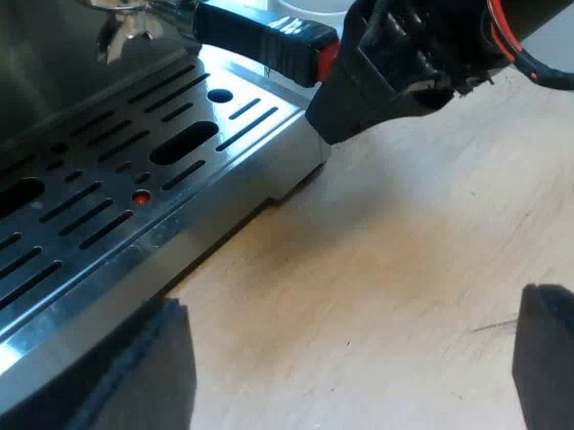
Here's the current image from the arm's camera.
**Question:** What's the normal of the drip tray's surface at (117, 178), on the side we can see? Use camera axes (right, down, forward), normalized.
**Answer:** [0.08, -0.70, -0.71]

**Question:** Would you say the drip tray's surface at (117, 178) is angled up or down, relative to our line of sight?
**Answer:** up

